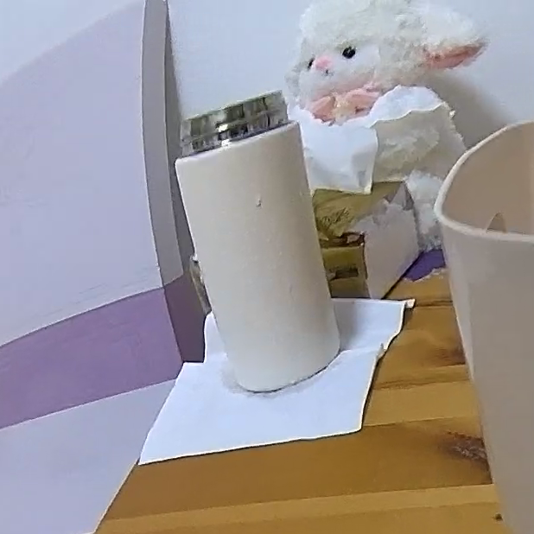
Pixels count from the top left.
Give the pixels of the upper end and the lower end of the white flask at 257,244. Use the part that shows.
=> 237,103 and 289,385
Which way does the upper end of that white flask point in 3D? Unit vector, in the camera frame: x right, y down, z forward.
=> [-0.23, -0.93, -0.28]
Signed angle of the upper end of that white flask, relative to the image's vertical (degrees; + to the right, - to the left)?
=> -10
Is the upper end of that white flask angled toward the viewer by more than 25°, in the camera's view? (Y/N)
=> N
